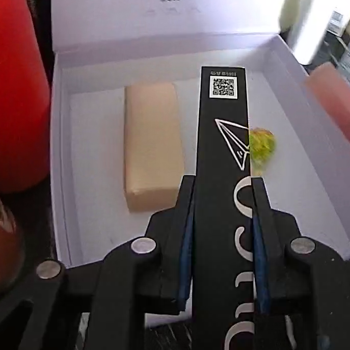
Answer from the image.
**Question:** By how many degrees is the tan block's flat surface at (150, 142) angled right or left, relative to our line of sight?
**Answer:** 0 deg

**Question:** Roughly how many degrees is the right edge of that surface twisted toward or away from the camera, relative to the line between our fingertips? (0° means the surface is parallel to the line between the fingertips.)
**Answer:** 10 deg away

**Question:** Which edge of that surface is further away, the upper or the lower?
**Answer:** upper

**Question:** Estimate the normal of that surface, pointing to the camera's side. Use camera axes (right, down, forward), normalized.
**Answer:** [0.06, -0.46, -0.89]

